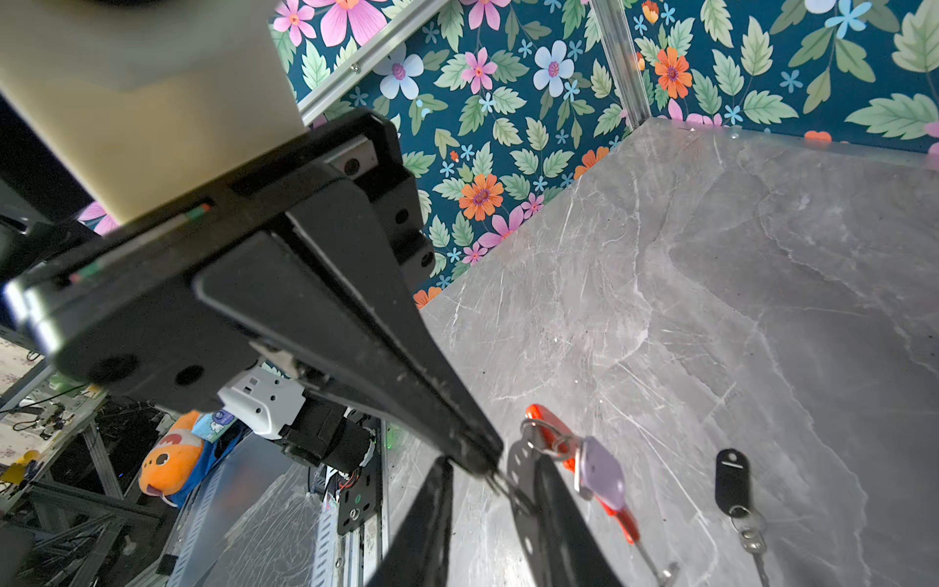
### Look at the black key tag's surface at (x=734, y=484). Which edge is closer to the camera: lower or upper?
Lower.

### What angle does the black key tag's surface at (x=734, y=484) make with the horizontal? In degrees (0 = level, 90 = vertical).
3°.

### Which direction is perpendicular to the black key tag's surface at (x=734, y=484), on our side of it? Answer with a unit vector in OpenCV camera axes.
x=-0.53, y=-0.66, z=-0.53

